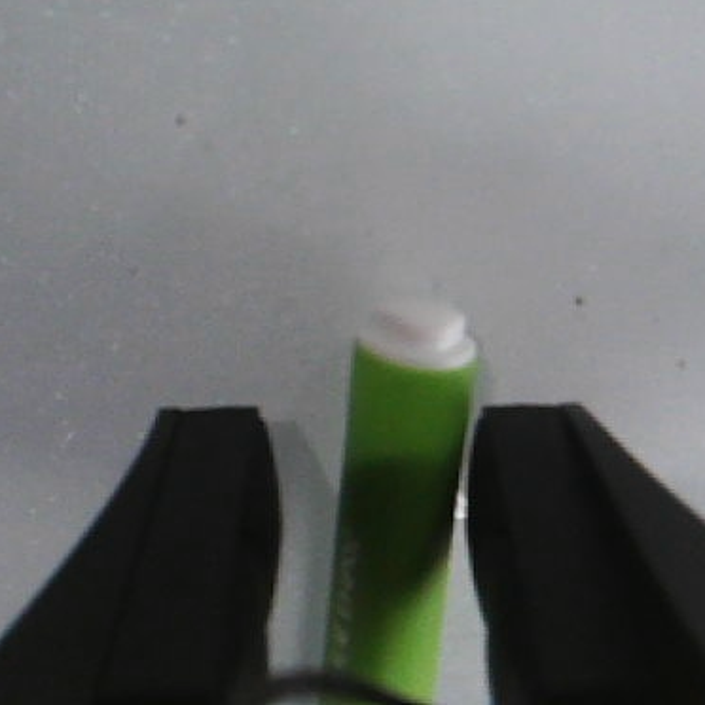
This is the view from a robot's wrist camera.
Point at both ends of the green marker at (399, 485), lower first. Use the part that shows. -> (375, 692) and (421, 300)
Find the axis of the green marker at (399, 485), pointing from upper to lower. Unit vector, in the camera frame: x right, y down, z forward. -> [-0.09, 0.91, 0.40]
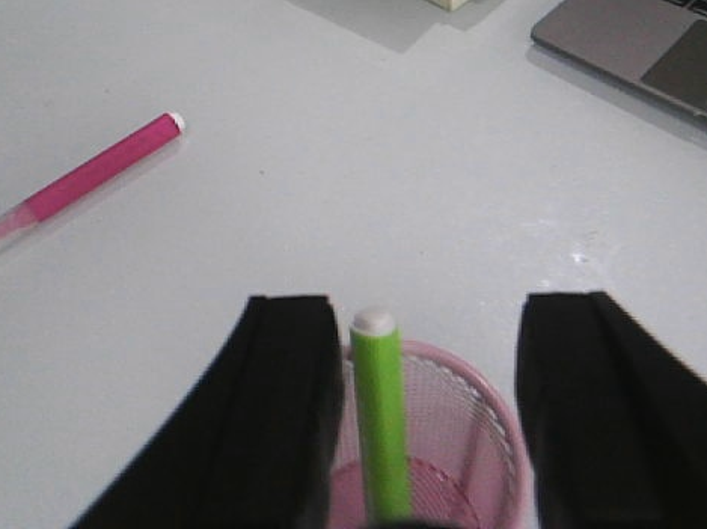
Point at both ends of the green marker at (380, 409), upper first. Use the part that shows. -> (374, 307) and (387, 521)
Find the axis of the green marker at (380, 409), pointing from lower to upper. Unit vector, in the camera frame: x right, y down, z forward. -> [-0.07, -0.90, -0.43]
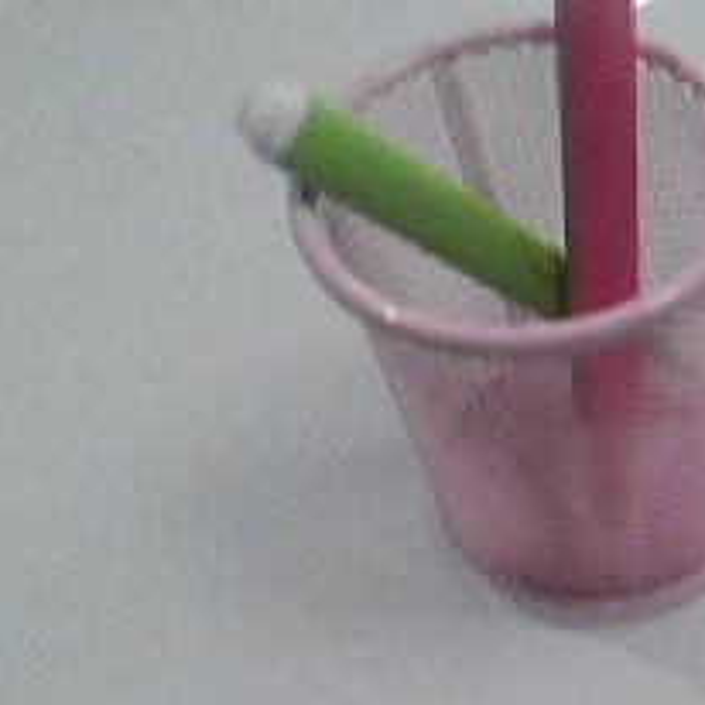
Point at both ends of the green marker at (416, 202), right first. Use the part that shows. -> (576, 294) and (242, 101)
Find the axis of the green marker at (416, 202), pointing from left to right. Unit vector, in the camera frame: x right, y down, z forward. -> [0.78, 0.35, 0.52]
